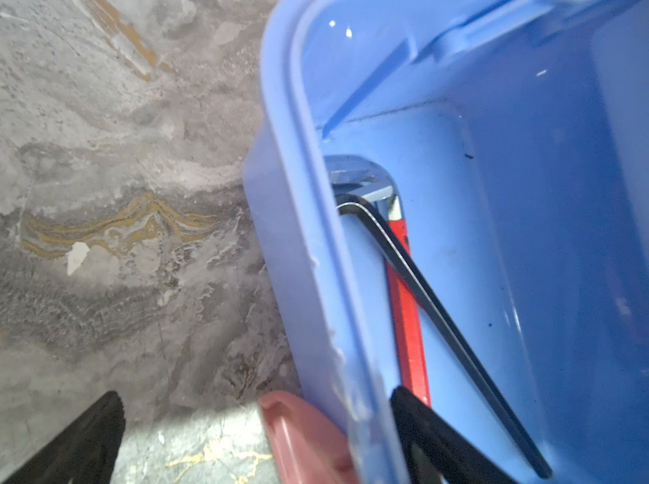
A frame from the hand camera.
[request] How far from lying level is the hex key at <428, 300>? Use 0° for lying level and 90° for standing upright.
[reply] 5°
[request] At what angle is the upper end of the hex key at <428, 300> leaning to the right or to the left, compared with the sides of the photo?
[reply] 35° to the left
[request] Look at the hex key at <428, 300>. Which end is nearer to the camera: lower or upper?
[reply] the upper end
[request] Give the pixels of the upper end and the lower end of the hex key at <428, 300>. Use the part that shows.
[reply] <349, 186> and <549, 478>
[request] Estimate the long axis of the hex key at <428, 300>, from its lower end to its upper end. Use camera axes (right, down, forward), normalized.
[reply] (-0.58, -0.74, -0.34)
